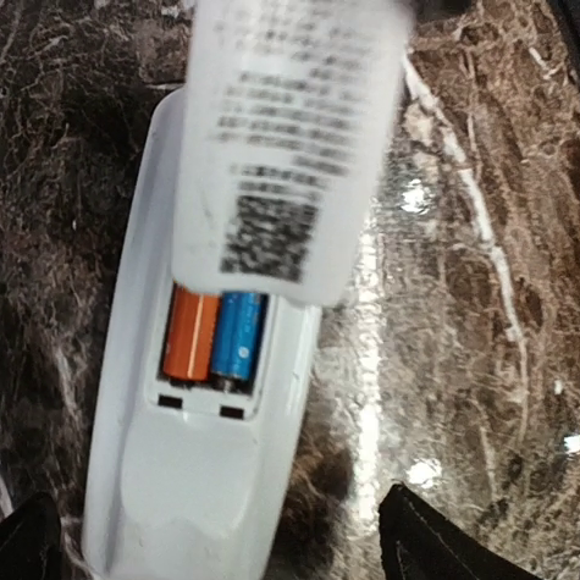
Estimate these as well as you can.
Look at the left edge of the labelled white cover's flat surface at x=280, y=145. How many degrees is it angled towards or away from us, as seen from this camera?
Towards us by 3°
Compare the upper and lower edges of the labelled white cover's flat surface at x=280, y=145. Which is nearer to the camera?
The upper edge
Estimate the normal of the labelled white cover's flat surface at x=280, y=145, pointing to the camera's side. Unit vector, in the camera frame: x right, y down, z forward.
[0.06, 0.49, -0.87]
